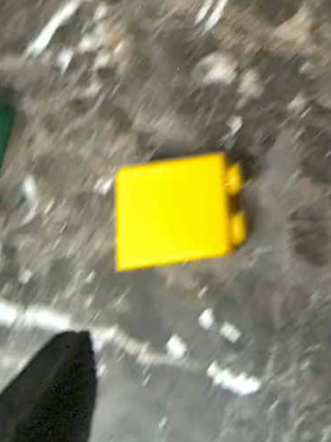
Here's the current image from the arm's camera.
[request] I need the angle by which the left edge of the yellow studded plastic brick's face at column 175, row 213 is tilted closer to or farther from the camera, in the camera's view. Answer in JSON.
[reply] {"direction": "farther", "degrees": 14}
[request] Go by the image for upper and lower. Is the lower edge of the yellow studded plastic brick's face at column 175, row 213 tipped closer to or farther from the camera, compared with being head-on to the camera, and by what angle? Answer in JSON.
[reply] {"direction": "closer", "degrees": 3}
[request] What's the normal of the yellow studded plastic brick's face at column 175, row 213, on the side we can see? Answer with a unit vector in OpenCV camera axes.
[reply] (-0.26, -0.04, -0.97)
